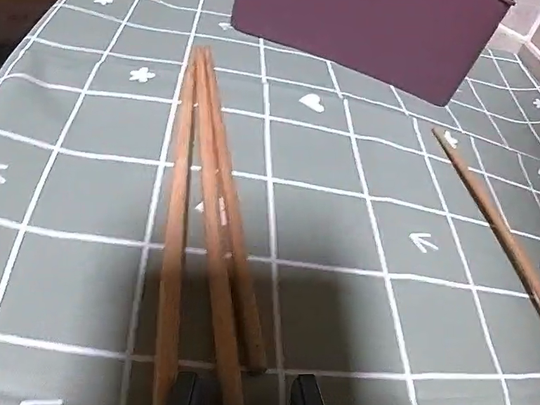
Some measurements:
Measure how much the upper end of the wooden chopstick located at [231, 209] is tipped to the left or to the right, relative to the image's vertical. 9 deg left
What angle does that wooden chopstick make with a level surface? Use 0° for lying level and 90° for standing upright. 0 deg
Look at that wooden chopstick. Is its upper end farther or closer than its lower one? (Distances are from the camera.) farther
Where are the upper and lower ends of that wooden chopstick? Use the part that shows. [205, 46] and [258, 373]
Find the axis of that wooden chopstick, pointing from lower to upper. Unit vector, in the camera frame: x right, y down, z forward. [-0.17, -0.74, 0.65]
